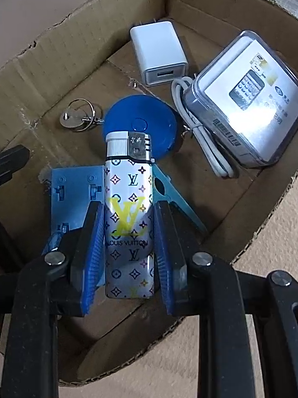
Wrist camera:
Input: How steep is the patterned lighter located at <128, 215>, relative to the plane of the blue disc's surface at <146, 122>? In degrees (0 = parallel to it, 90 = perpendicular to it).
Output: 4°
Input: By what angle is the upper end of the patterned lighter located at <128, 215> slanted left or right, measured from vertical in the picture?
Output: 0°
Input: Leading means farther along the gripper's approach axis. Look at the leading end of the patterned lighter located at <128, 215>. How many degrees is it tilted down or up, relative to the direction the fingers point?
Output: 57° up
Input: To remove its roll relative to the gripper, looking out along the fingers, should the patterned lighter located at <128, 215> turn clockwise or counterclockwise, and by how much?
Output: 0°
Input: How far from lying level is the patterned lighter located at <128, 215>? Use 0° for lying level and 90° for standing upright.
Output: 6°
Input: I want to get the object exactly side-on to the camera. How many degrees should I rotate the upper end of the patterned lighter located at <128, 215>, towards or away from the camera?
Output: turn it 2° towards the camera
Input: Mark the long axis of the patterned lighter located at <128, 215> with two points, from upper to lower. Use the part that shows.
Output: <128, 131> and <128, 298>
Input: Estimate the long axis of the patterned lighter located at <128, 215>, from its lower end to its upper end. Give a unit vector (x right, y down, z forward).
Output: [-0.02, -1.00, 0.09]
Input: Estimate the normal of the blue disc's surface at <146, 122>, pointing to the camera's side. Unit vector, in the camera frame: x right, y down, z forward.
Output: [-0.02, -0.16, -0.99]
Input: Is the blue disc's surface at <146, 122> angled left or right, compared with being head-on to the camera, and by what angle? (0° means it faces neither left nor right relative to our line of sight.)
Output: 2° left
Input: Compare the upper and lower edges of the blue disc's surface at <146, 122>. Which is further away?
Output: upper
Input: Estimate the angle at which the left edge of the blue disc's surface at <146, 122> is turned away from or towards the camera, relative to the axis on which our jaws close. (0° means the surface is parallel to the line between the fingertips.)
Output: 6° away
